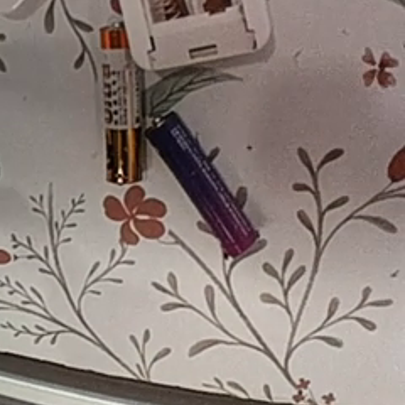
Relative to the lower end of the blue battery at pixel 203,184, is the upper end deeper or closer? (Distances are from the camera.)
closer
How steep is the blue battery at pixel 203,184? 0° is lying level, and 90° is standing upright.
0°
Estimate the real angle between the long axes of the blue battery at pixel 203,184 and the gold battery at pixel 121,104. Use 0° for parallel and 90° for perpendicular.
33°
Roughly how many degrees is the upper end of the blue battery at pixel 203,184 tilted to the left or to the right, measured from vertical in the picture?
left by 33°
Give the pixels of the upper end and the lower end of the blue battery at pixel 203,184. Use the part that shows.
158,118 and 246,252
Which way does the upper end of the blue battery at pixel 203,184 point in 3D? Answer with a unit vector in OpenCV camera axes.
(-0.55, -0.80, -0.22)
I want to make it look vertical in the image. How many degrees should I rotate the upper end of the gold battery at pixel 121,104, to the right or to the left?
turn it right by 4°
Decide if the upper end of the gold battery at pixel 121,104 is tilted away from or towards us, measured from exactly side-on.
towards
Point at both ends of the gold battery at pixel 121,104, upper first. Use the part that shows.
114,24 and 126,184
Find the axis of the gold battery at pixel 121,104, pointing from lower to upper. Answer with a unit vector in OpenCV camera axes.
(-0.01, -0.94, -0.35)
